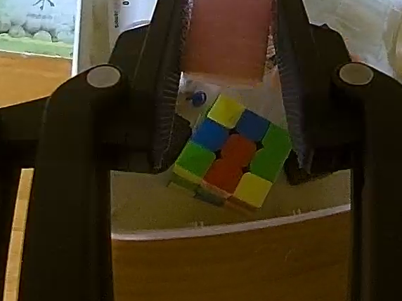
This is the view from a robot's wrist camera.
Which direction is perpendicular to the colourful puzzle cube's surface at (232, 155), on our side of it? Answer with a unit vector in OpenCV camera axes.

(0.18, -0.22, -0.96)

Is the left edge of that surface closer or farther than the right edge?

Closer

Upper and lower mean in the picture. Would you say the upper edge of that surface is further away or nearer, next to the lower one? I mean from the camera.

Further away

